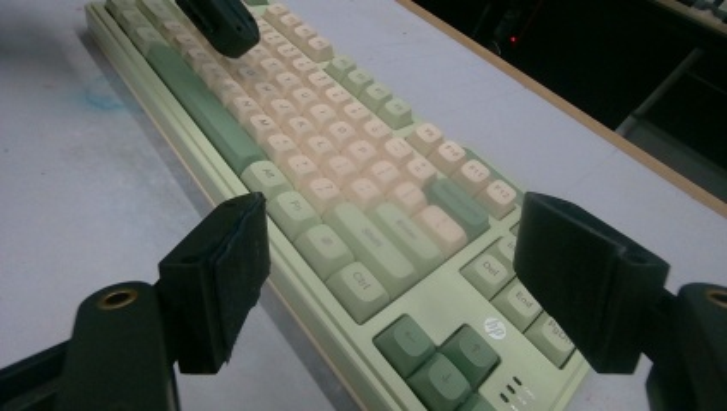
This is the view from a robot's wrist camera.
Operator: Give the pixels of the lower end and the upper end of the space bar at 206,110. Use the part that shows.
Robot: 252,166 and 153,46
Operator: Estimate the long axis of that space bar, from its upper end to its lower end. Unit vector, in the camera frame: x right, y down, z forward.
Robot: x=0.63, y=0.66, z=-0.41
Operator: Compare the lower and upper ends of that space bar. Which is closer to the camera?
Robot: The lower end
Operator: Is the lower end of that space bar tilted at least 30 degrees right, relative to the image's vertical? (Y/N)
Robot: Y
